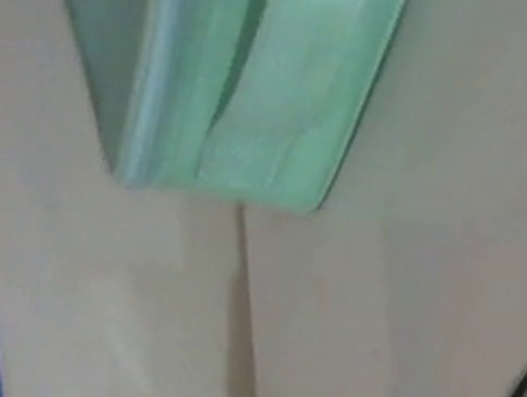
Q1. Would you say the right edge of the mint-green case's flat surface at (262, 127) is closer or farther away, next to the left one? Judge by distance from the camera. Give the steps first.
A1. Normal (right, down, forward): [0.11, 0.83, -0.55]
Result: Farther away.

